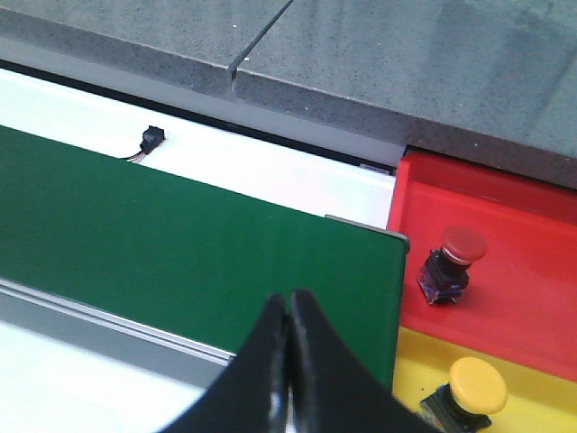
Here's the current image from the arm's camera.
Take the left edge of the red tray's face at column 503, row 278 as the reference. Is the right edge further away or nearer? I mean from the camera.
Further away.
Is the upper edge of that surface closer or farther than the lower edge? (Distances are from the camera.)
Farther.
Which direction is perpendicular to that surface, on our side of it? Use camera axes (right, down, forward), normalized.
[0.13, -0.70, -0.70]
